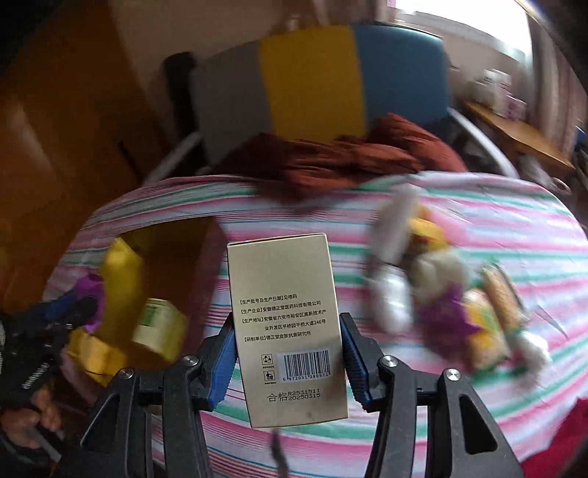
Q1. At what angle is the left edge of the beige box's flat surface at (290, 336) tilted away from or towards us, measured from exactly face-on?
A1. Away by 2 degrees

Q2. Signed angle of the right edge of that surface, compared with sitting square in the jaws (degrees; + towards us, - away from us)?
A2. 2

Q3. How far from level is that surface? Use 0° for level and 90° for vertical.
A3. 27 degrees

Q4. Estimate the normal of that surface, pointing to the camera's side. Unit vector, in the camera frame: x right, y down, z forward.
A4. [-0.02, -0.29, -0.96]

